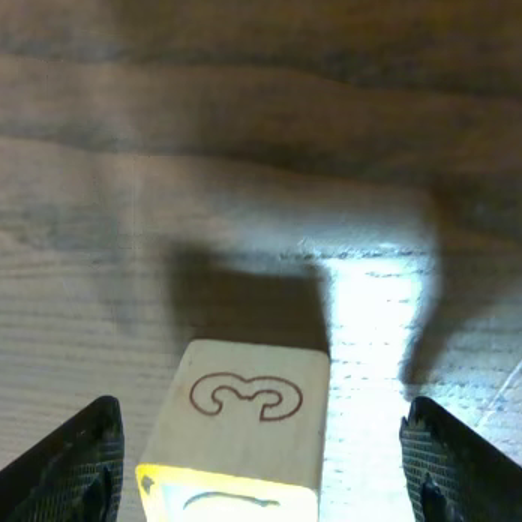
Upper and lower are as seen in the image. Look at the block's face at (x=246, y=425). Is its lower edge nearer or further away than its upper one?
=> Nearer
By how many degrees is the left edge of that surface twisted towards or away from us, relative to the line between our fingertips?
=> 4 deg away from us
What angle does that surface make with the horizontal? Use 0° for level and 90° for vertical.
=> 85 deg
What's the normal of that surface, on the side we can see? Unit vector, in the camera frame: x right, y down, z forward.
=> (-0.06, -0.79, -0.60)
